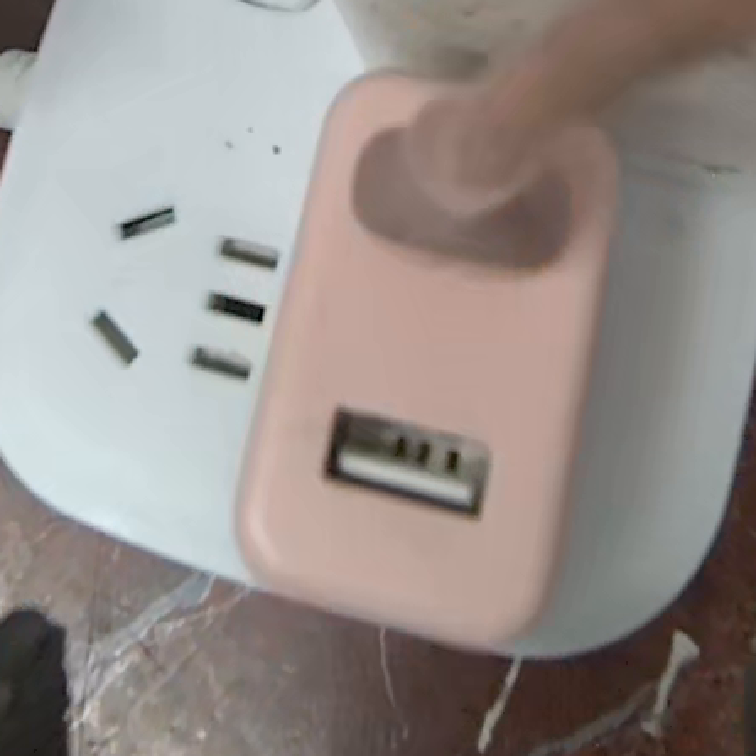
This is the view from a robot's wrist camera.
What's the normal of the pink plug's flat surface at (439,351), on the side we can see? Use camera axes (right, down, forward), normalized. [-0.06, 0.02, -1.00]
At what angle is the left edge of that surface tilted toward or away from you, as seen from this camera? Away by 1°.
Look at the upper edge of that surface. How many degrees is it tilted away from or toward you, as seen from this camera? 0°.
